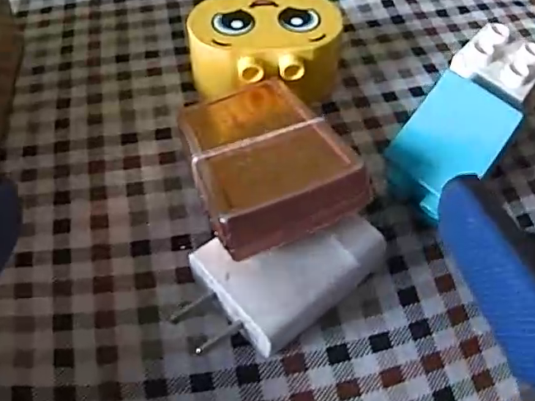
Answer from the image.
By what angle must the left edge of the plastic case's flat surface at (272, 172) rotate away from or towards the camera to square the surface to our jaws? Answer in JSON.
{"turn": "towards", "degrees": 13}
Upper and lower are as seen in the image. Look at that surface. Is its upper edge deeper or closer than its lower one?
deeper
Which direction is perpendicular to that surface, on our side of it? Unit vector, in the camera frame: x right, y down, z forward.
[-0.17, -0.78, -0.60]
